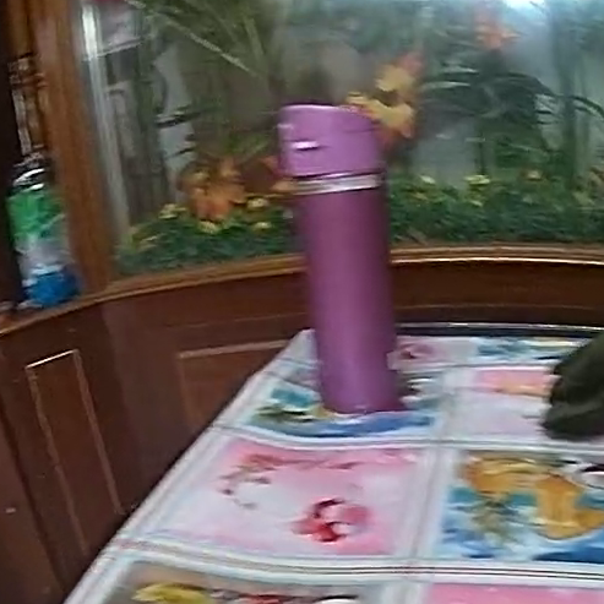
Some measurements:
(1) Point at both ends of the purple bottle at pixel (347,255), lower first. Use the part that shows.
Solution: (359,413) and (335,100)
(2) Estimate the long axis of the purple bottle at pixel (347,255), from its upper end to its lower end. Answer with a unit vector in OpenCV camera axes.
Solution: x=0.10, y=0.97, z=0.22
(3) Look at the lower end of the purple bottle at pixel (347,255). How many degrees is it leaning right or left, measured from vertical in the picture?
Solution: 4° right
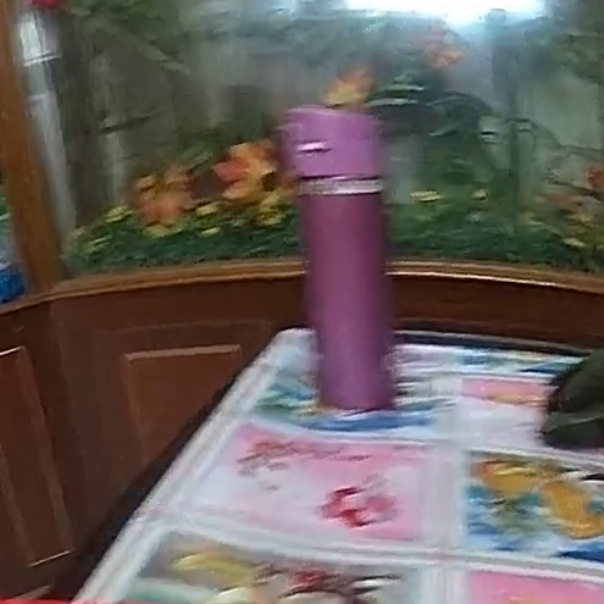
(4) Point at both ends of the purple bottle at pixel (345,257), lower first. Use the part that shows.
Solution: (357,413) and (327,104)
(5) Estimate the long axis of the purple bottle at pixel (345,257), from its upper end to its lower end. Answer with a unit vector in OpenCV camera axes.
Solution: x=0.08, y=0.97, z=0.22
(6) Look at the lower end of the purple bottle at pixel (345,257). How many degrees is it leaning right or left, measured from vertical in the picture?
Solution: 5° right
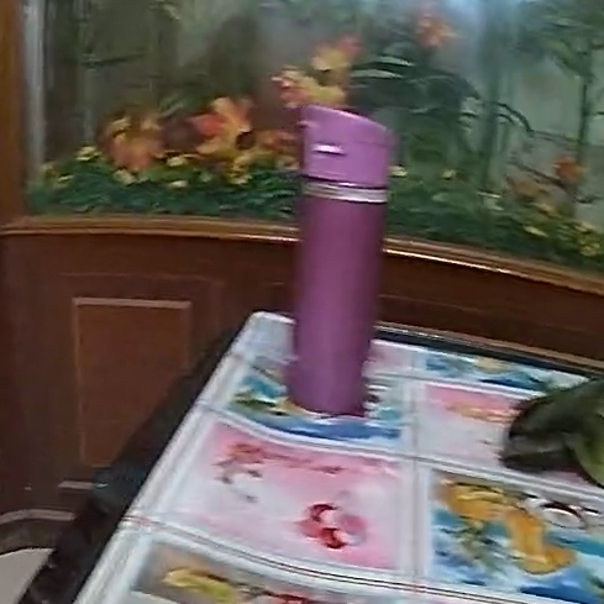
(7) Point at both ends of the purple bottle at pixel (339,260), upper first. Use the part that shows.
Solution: (354,110) and (321,412)
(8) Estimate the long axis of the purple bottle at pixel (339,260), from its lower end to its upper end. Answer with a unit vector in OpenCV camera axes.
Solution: x=0.10, y=-0.95, z=-0.28
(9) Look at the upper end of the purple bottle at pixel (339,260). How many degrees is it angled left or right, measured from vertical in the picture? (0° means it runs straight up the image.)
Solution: 6° right
